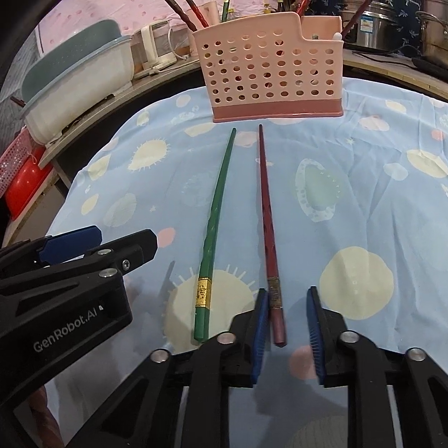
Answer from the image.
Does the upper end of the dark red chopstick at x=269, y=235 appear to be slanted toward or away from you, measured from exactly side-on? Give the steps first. Ends: upper x=260, y=124; lower x=281, y=346
Axis, lower to upper (right, down, forward): [0.05, -0.76, 0.65]
Result: away from me
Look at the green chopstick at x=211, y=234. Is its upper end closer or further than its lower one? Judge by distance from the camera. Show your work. Ends: upper x=234, y=128; lower x=200, y=342
Axis, lower to upper (right, down, forward): [0.10, -0.76, 0.64]
Result: further
